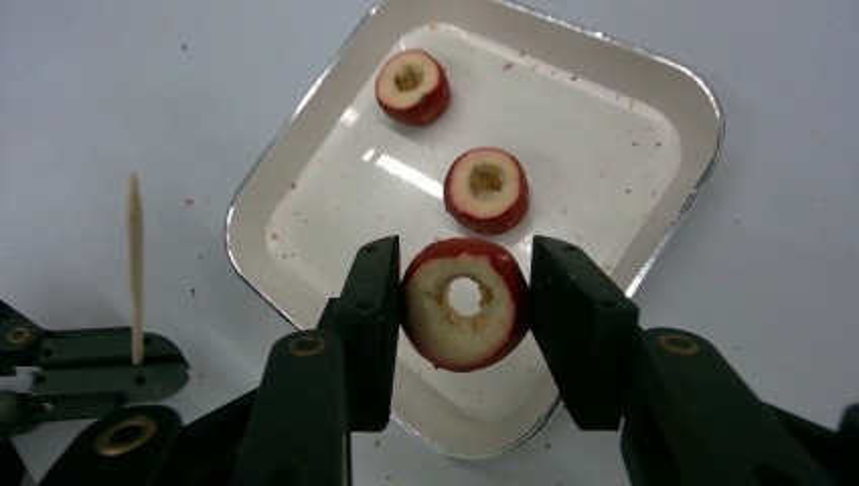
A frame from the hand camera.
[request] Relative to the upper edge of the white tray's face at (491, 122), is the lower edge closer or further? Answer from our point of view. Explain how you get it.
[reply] Normal (right, down, forward): x=-0.29, y=-0.26, z=-0.92
Result: Closer
